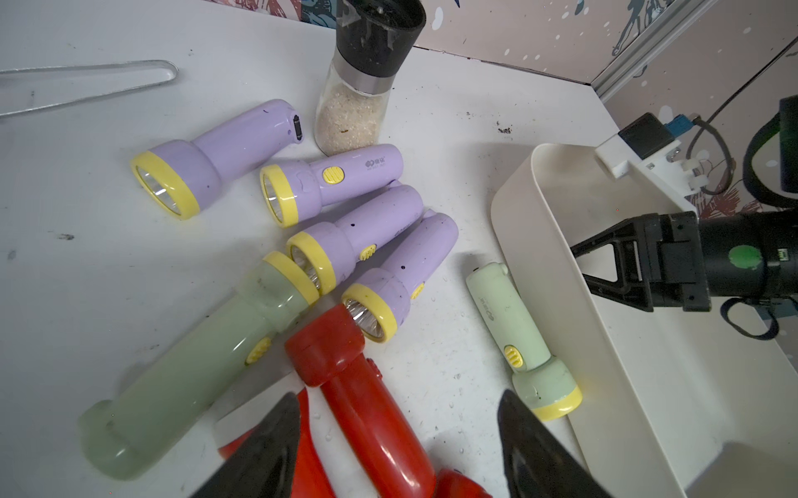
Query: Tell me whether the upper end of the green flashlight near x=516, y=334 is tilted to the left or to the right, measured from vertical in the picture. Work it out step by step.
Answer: Ends: upper x=481, y=267; lower x=560, y=416
Result: left
